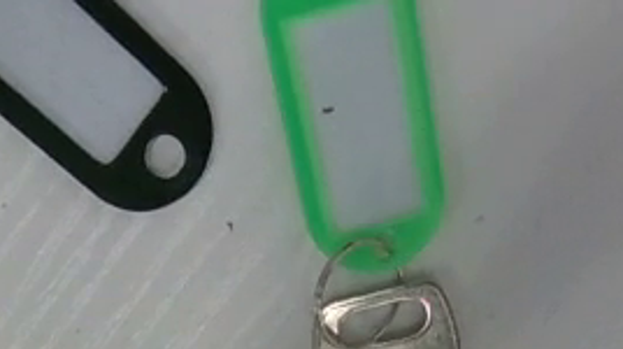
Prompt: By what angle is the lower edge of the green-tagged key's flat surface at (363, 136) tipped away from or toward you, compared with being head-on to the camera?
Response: 2 degrees away from me

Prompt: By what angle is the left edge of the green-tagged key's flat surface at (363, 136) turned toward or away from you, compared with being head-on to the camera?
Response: 14 degrees toward me

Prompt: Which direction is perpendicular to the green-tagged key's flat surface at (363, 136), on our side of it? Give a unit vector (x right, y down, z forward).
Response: x=0.19, y=0.07, z=-0.98

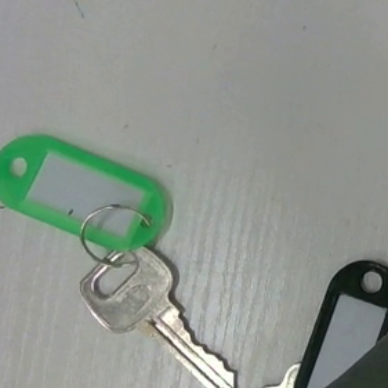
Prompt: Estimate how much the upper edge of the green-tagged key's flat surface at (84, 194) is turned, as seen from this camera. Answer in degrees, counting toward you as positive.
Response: -5

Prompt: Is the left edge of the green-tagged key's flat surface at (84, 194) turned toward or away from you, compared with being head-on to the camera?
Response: away from me

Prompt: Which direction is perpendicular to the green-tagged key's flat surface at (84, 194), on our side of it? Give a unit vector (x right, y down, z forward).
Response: x=-0.37, y=-0.08, z=-0.93

